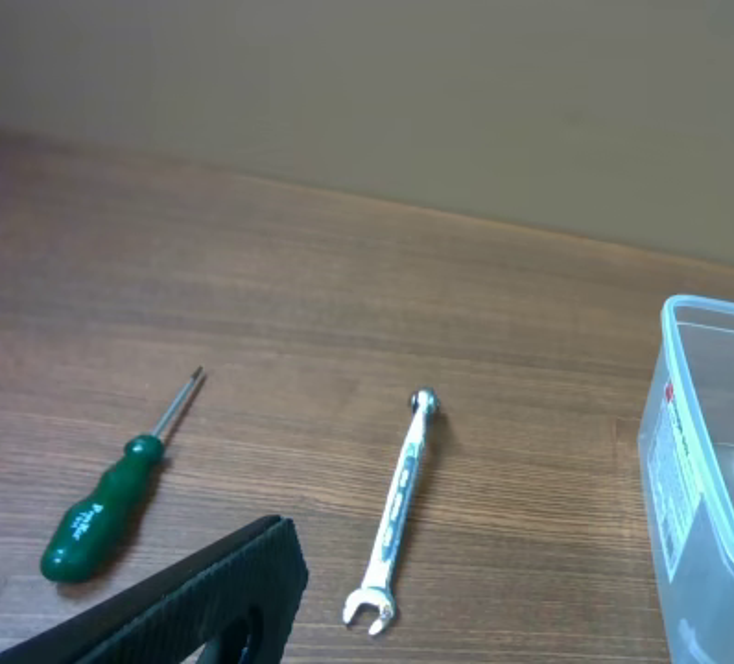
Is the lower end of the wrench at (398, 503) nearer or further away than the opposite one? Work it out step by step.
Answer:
Ends: lower (362, 634); upper (429, 388)
Axis, upper to lower (right, down, forward): [-0.26, 0.61, -0.75]
Result: nearer
